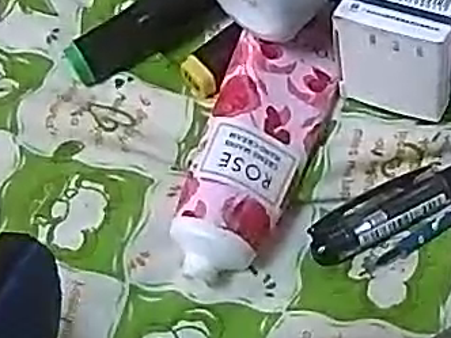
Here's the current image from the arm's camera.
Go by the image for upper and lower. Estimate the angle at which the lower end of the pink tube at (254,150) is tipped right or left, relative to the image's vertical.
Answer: 23° left
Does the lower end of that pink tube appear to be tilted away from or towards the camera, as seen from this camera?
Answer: towards
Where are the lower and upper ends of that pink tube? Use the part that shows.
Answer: (199,281) and (311,20)
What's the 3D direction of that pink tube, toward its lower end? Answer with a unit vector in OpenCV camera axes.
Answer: [-0.37, 0.83, -0.42]
